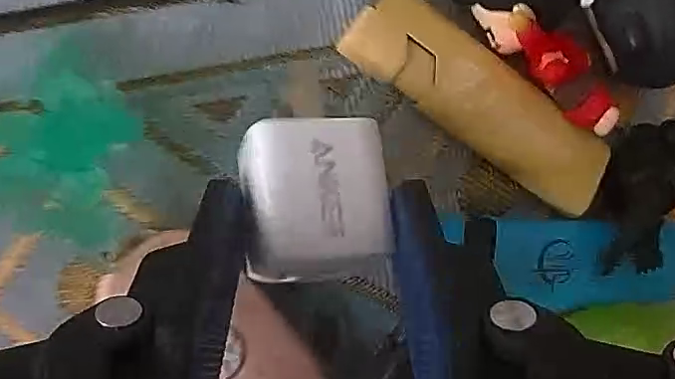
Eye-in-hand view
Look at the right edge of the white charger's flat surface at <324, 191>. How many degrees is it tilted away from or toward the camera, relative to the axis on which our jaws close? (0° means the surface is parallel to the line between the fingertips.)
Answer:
9° away from the camera
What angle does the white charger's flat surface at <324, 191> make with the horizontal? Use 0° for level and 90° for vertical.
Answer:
9°
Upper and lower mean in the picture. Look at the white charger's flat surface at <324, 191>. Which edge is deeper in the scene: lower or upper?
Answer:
The upper edge
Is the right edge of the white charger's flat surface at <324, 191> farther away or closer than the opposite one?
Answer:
Farther away
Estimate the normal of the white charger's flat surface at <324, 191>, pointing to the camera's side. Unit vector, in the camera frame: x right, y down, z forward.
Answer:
[0.22, -0.17, -0.96]
